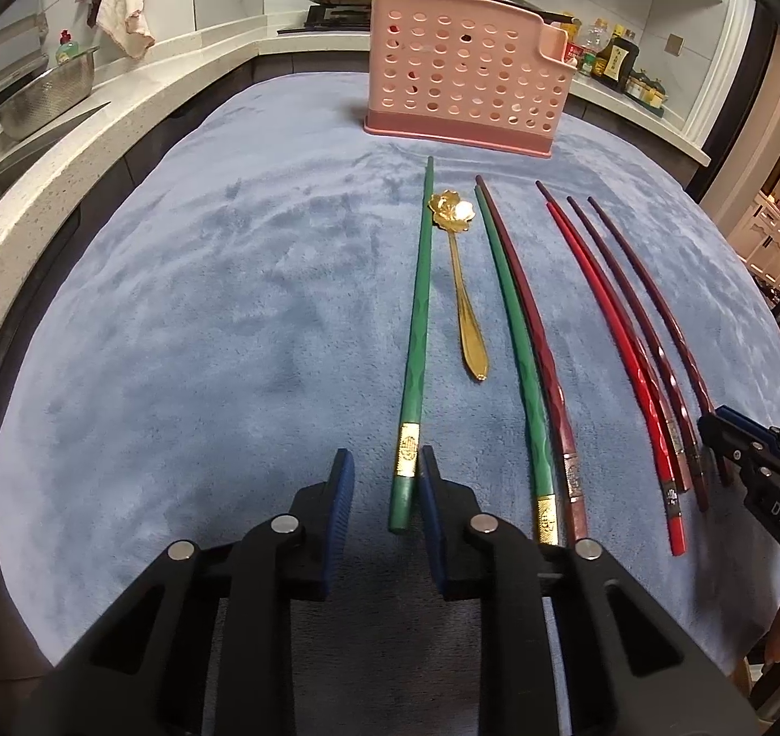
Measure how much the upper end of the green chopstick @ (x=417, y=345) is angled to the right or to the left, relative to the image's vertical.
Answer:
5° right
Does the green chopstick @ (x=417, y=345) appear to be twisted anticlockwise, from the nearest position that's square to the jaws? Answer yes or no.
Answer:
No
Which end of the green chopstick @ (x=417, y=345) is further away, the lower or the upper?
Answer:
Upper
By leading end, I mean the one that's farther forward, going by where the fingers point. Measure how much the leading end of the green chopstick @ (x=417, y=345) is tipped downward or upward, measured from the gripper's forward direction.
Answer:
46° up
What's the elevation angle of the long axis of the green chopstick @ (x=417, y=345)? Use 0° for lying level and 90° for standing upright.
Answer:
0°
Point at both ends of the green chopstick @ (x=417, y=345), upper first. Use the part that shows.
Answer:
(x=430, y=156) and (x=398, y=533)
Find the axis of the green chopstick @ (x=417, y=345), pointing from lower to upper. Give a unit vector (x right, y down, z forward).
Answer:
(0.11, -0.87, 0.49)
